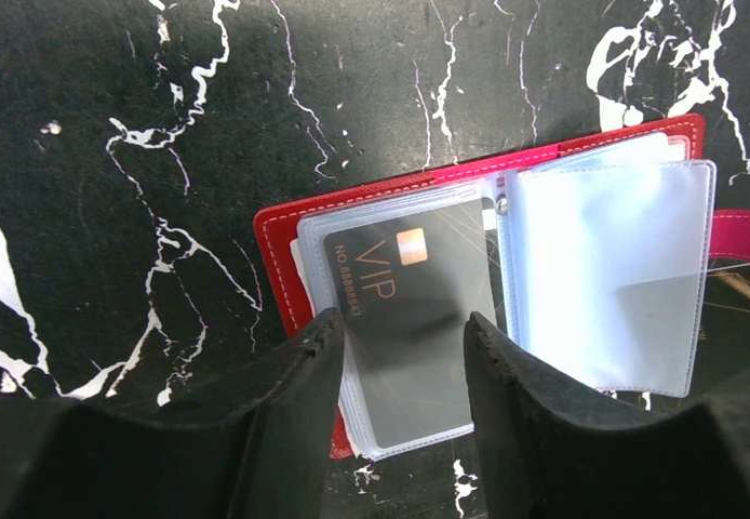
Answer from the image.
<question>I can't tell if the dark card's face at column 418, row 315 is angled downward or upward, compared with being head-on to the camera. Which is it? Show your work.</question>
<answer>Normal (right, down, forward): [0.12, 0.36, -0.93]
Result: downward</answer>
